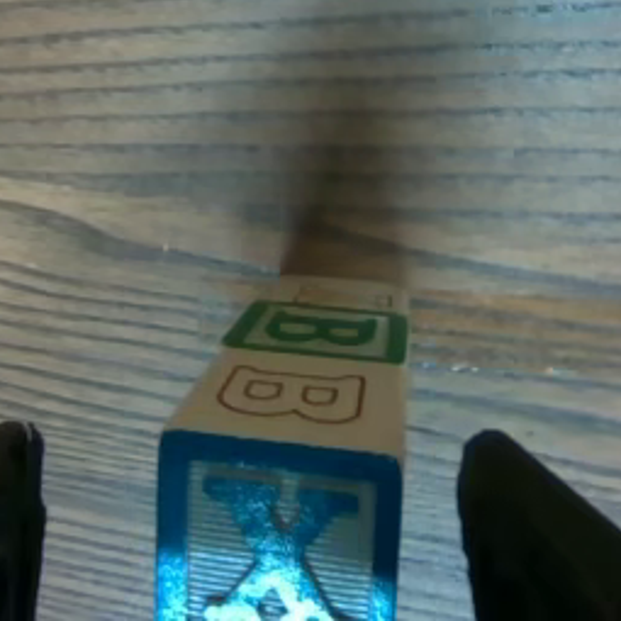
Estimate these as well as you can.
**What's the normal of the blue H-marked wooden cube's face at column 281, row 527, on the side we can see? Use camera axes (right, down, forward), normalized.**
x=-0.12, y=0.23, z=-0.96

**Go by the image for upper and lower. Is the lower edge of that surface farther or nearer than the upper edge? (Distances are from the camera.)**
farther

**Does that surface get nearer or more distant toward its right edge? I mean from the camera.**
nearer

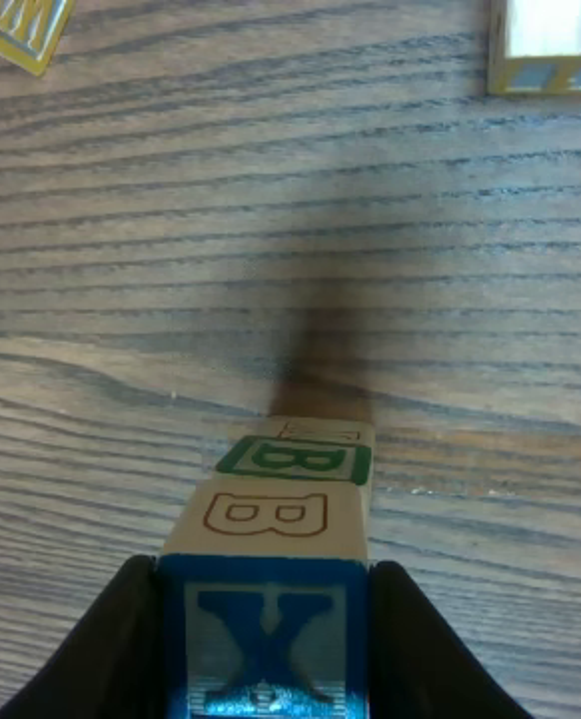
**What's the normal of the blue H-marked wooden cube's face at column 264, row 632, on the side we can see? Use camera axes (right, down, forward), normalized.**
x=-0.08, y=-0.02, z=-1.00

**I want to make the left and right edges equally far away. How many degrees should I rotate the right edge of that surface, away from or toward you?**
turn it 7 degrees away from me

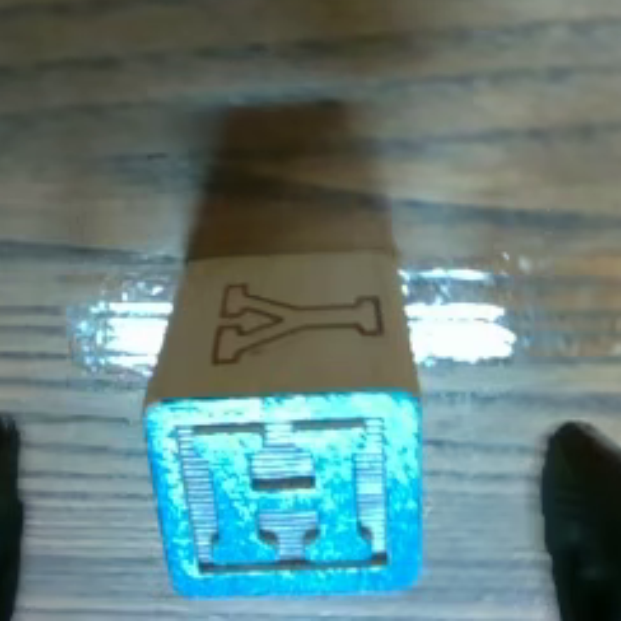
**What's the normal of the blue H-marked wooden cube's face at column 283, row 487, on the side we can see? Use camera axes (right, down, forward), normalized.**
x=-0.01, y=0.53, z=-0.85

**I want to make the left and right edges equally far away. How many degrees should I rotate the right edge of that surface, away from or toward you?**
turn it 3 degrees away from me

